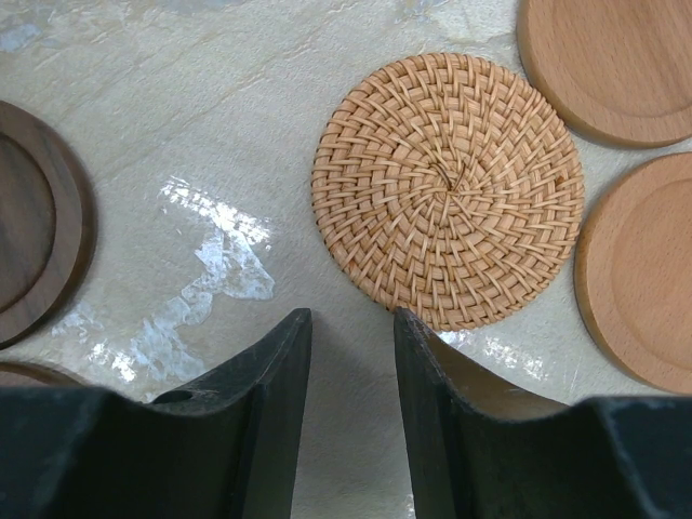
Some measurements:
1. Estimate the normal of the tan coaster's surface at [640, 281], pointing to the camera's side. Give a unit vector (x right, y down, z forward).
[0.05, -0.04, -1.00]
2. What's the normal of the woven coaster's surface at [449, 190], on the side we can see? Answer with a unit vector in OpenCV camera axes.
[0.04, -0.04, -1.00]
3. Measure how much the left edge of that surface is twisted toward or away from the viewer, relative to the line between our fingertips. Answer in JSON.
{"direction": "toward", "degrees": 3}
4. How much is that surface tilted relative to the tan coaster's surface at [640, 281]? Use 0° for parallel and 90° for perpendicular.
1 degree
